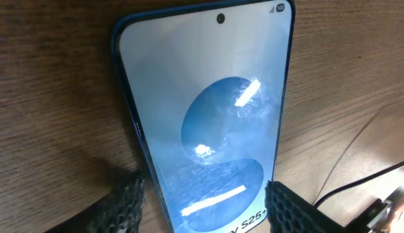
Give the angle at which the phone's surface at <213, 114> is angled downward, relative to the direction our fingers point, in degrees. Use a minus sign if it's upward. 4
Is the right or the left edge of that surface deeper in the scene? right
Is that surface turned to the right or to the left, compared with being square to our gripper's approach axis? right
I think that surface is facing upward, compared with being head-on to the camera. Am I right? no
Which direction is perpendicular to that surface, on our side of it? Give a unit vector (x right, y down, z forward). (0.49, 0.43, -0.76)
